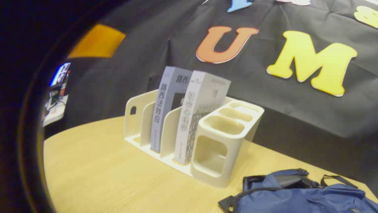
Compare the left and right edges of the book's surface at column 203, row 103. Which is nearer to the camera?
Left.
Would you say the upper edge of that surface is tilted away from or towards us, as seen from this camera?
Towards.
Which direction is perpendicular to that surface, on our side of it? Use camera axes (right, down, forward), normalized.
x=0.84, y=0.23, z=-0.50
